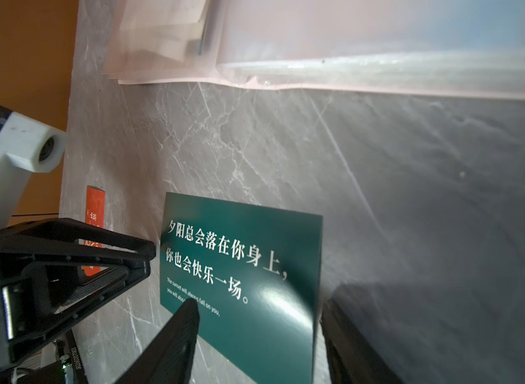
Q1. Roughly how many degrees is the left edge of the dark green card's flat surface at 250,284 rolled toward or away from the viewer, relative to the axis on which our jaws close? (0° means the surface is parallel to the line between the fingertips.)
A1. 38 degrees away

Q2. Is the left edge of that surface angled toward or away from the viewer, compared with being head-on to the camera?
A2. away

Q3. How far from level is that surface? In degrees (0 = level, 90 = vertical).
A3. 0 degrees

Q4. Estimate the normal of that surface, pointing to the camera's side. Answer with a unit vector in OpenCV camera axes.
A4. [-0.61, -0.02, -0.79]

